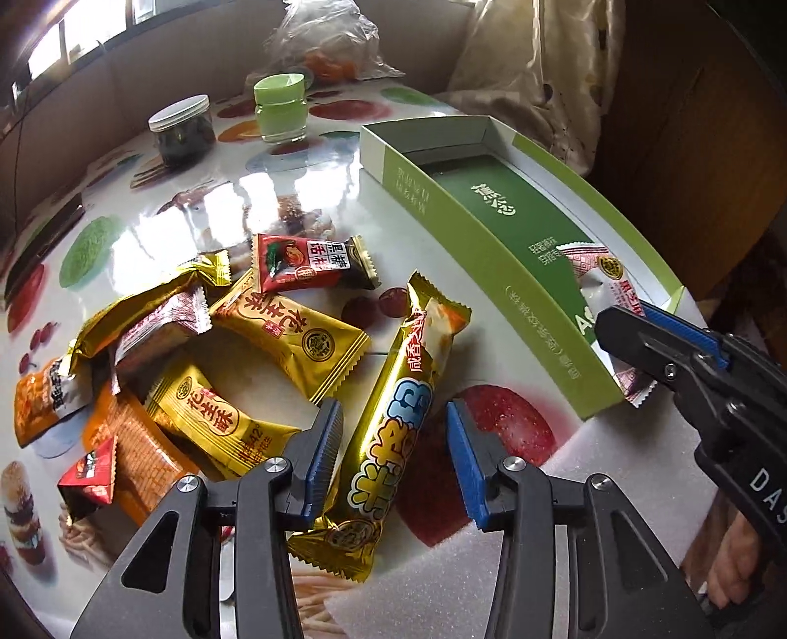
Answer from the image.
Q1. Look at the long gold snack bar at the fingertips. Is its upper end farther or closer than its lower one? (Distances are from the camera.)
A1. farther

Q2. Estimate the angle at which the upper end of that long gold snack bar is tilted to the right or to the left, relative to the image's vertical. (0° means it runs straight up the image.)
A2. right by 23 degrees

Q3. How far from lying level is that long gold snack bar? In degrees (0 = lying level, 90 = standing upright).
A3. 1 degree

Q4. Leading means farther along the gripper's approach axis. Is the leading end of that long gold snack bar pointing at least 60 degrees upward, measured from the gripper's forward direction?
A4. nope

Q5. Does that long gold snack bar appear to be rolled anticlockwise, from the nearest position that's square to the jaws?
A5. nope

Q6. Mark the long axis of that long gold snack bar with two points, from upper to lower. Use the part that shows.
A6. 447,283 and 327,571

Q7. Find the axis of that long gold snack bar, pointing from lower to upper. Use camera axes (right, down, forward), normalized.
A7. [0.36, -0.79, 0.50]

